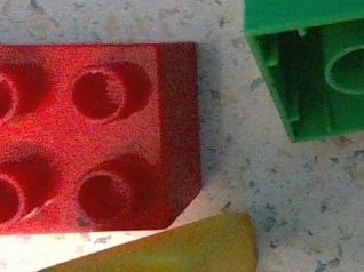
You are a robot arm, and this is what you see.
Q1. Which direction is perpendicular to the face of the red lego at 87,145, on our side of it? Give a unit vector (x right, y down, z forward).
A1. [-0.32, 0.21, -0.92]

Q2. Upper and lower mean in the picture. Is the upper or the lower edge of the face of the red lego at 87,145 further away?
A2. Lower

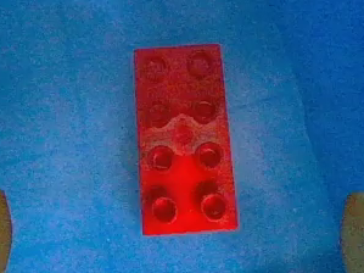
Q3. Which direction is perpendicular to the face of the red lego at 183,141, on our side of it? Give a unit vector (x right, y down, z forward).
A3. [-0.02, -0.12, -0.99]

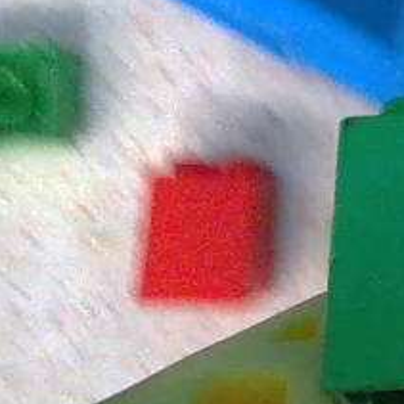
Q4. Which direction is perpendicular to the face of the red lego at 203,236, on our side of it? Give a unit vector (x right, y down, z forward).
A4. [-0.33, -0.02, -0.94]

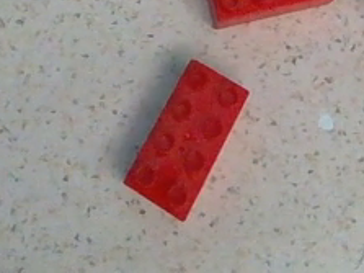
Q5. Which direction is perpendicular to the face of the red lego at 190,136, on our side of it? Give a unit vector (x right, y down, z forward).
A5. [0.05, -0.06, -1.00]

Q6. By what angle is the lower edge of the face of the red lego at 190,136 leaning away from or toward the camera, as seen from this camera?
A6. 4 degrees toward

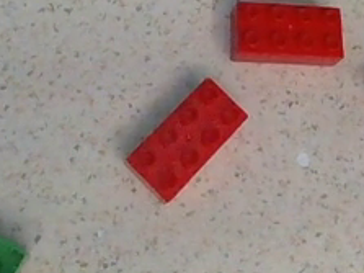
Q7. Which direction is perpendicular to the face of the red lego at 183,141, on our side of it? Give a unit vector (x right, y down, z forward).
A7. [0.14, -0.12, -0.98]

